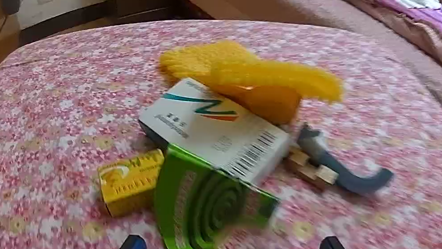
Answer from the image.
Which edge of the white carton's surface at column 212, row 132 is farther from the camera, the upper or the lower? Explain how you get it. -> Normal (right, down, forward): x=-0.09, y=-0.60, z=-0.79
Result: the upper edge
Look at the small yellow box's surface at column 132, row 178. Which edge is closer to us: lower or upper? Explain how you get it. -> Normal (right, down, forward): x=0.09, y=-0.72, z=-0.69
Result: the lower edge
